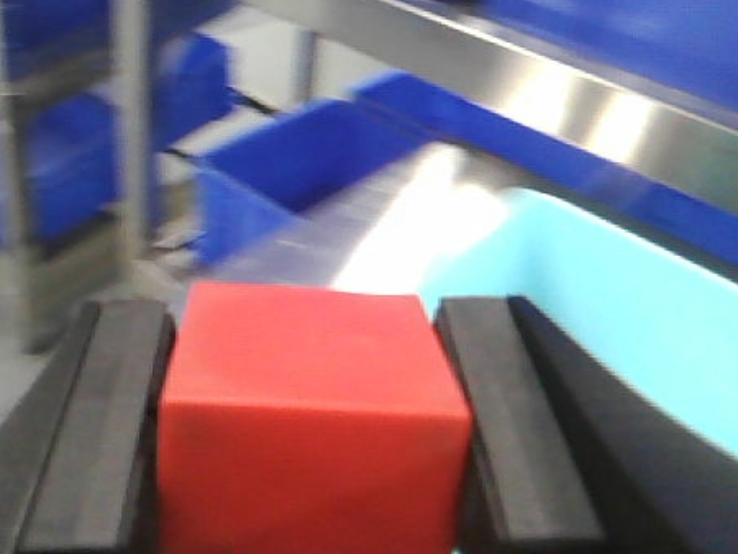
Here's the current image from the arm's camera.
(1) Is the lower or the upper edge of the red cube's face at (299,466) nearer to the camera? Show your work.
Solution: Normal (right, down, forward): (0.09, 0.41, -0.91)
Result: the upper edge
